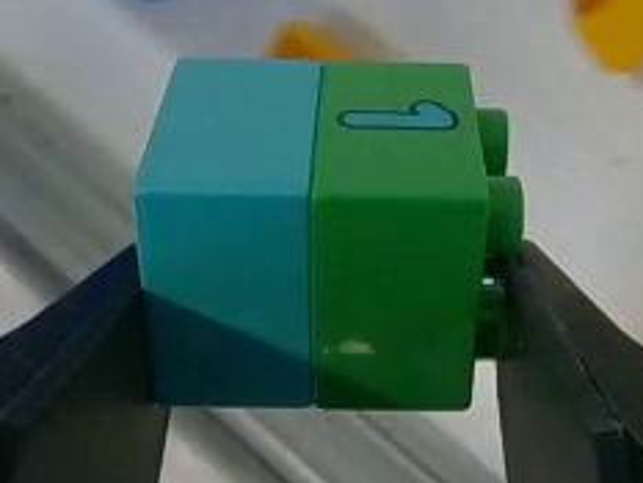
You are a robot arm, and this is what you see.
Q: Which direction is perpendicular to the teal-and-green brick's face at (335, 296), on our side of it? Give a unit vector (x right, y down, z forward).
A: (-0.06, 0.56, -0.83)
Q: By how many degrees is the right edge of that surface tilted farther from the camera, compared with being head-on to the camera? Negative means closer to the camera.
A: -4
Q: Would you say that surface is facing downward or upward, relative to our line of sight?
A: Down.
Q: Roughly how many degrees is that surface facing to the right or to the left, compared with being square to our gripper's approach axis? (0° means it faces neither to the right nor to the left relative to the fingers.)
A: Left by 1 degree.
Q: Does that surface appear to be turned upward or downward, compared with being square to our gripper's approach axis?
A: Up.
